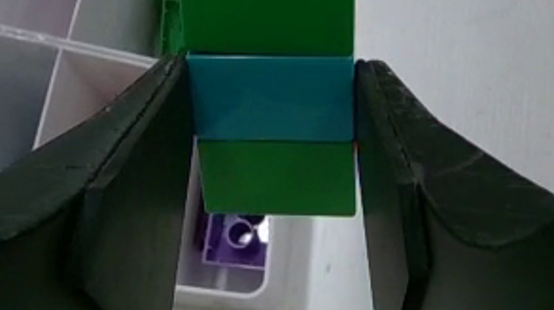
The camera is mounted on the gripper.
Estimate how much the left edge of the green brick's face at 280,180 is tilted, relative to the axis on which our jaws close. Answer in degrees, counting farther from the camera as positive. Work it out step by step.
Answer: Normal (right, down, forward): x=-0.10, y=0.65, z=-0.75
Line between the fingertips: x=1.00, y=0.00, z=-0.04
Result: 4
